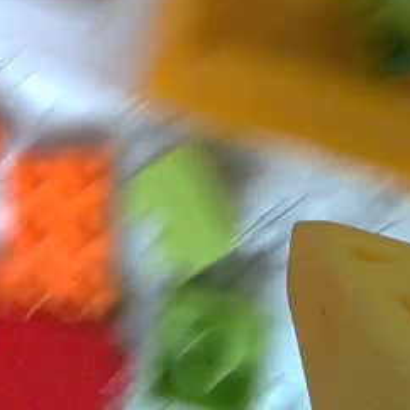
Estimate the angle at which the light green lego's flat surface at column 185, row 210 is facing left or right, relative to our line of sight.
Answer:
3° left
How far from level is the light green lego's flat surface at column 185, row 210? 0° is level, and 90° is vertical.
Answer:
2°
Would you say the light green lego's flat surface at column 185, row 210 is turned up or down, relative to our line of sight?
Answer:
down
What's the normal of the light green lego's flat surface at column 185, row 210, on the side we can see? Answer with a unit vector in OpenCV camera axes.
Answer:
(-0.03, 0.13, -0.99)
